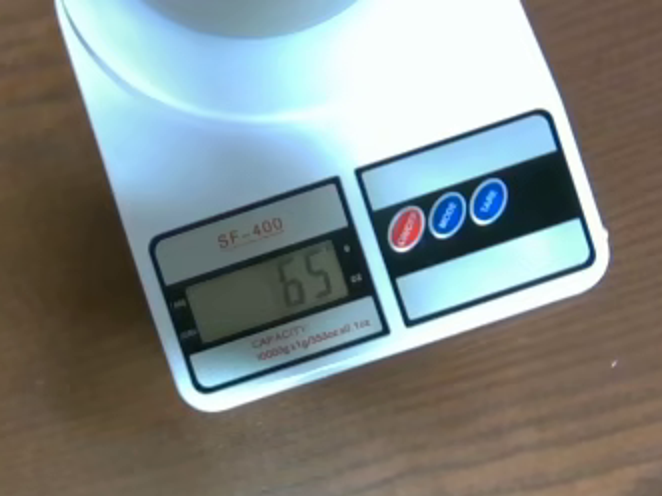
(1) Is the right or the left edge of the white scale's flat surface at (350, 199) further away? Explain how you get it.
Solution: Normal (right, down, forward): [0.16, -0.17, -0.97]
Result: Right.
